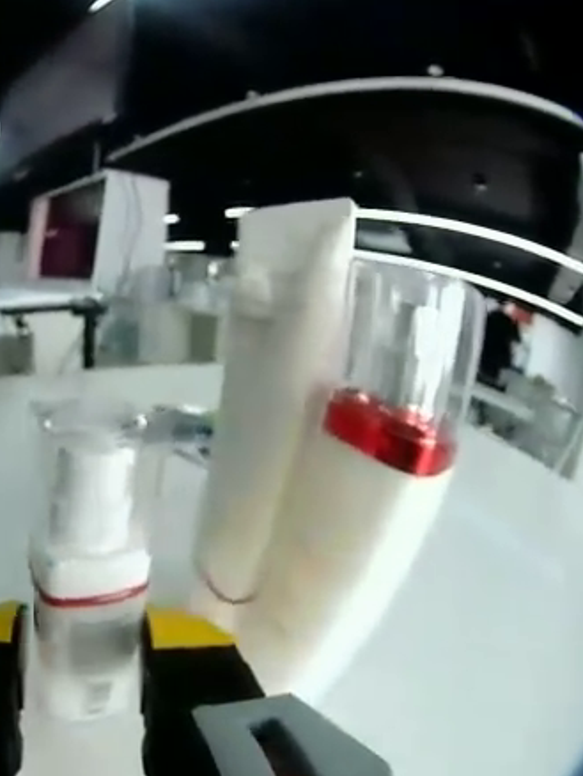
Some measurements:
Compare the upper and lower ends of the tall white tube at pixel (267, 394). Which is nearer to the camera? Upper.
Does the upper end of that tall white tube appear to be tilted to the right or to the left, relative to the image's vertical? Right.
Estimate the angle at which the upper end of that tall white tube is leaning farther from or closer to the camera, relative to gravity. Farther by 3 degrees.
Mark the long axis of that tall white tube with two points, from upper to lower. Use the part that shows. (292, 190) and (207, 592)
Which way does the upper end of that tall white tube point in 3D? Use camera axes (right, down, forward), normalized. [0.24, -0.96, -0.14]
